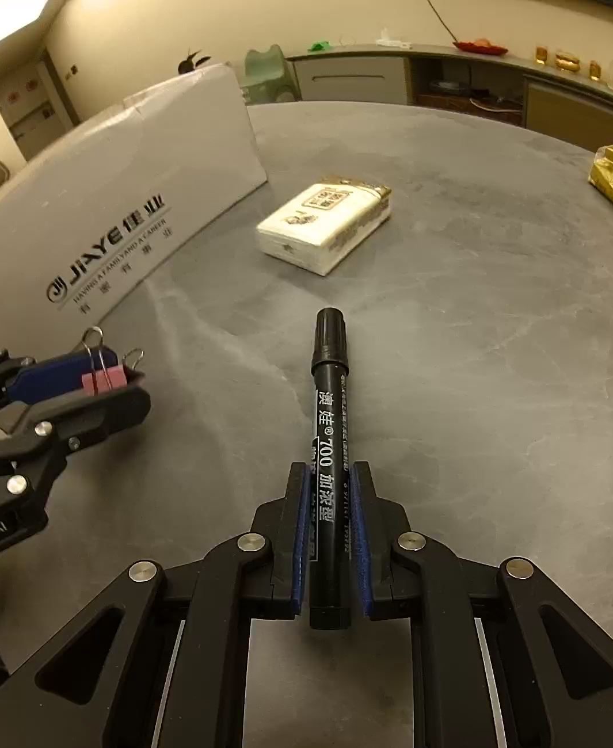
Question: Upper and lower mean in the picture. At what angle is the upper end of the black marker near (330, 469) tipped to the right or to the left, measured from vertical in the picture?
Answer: 0°.

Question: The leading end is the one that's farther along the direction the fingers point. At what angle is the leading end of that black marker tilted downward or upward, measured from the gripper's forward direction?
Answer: 41° up.

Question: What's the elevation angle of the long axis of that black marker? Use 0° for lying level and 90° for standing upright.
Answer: 3°.

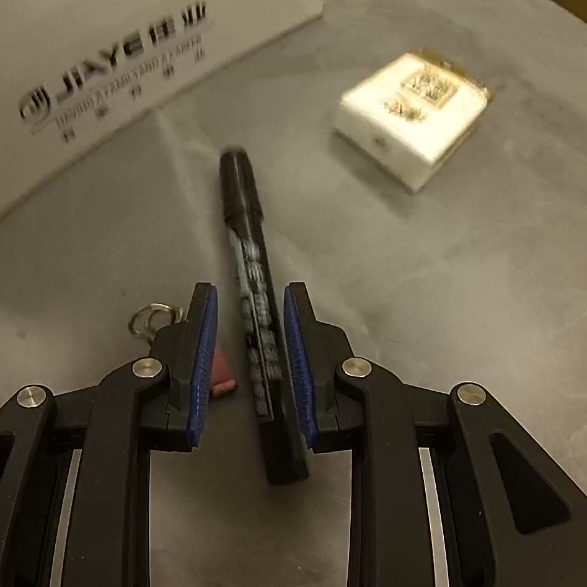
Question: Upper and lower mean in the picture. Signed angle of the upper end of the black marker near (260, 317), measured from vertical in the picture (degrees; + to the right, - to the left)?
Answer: -9

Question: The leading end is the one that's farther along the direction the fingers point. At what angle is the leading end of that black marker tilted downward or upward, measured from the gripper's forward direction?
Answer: 42° up.

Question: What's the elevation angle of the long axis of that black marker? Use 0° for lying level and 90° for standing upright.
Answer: 1°.

